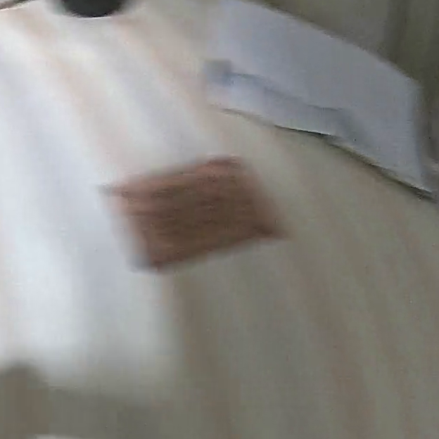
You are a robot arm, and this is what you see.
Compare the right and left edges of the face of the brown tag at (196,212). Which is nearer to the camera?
Left
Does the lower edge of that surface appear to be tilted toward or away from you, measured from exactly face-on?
Toward
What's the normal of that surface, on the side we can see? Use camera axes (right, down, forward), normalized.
x=0.19, y=-0.55, z=-0.81
